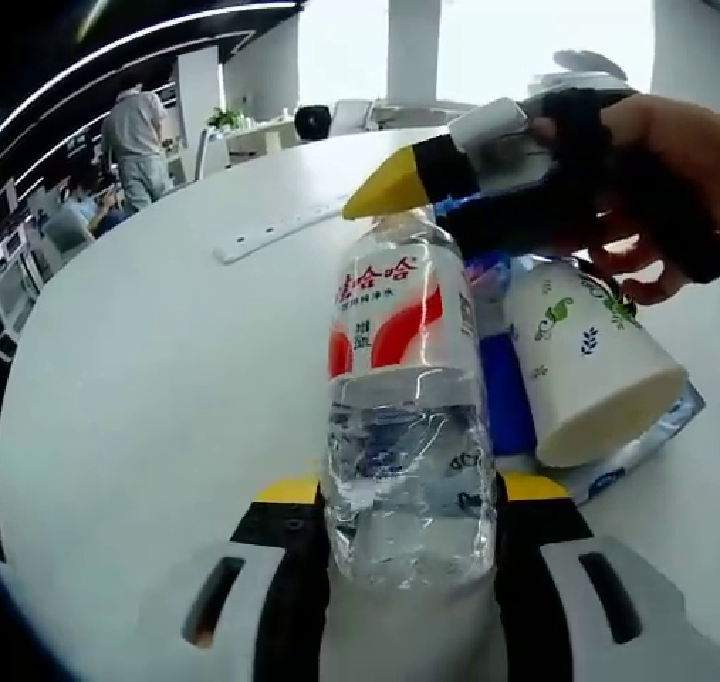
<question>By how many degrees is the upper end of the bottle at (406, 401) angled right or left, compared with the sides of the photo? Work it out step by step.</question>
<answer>Ends: upper (404, 211); lower (406, 588)
Result: 0 degrees.</answer>
